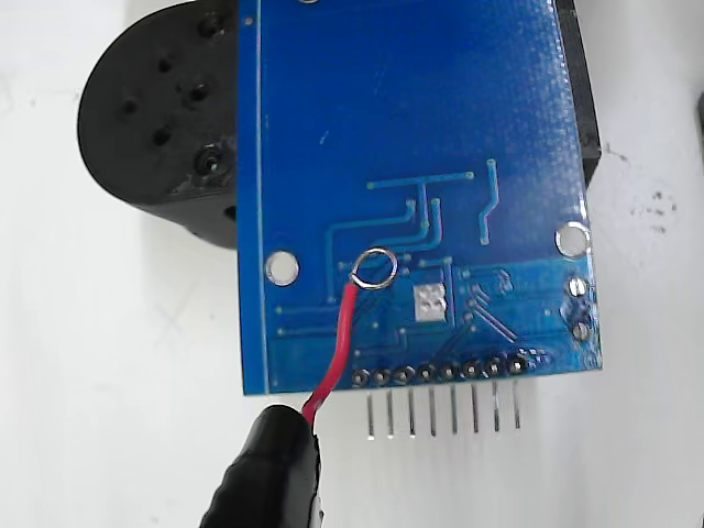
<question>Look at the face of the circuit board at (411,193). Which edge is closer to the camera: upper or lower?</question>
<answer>lower</answer>
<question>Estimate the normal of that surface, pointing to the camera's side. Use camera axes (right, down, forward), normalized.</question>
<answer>[-0.19, -0.12, -0.97]</answer>
